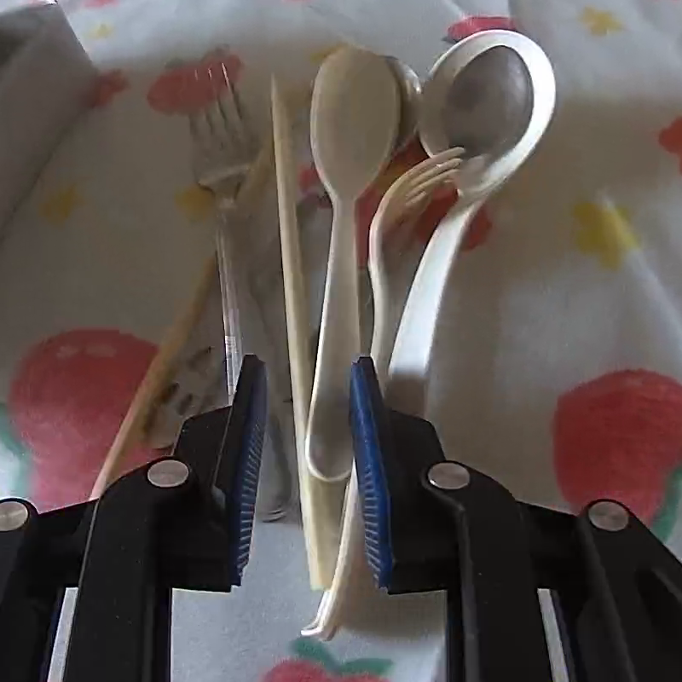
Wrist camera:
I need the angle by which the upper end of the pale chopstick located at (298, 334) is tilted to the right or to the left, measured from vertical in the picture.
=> Left by 5 deg.
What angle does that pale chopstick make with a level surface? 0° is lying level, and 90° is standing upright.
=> 2 deg.
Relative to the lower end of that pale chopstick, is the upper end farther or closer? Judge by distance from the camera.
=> Farther.
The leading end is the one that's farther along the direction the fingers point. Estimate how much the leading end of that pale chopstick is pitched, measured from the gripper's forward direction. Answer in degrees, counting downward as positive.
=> -38
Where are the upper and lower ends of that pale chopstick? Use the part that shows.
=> (277, 76) and (321, 589)
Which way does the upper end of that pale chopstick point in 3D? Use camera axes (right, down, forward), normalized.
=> x=-0.12, y=-0.89, z=0.45
